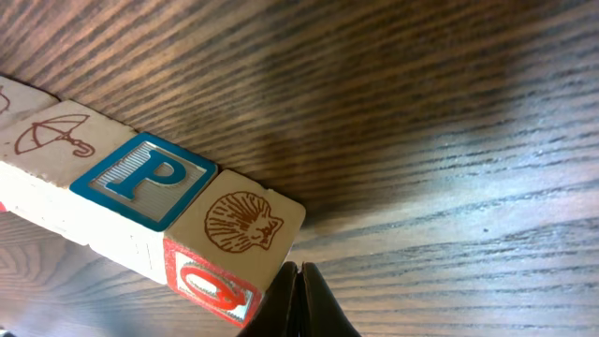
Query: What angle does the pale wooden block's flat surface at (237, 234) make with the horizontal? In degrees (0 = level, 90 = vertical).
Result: 84°
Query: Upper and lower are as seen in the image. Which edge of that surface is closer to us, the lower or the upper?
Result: the lower edge
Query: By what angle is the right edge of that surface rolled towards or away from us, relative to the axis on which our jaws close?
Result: 13° away from us
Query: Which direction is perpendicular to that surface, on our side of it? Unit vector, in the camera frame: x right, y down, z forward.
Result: x=0.24, y=-0.63, z=-0.74
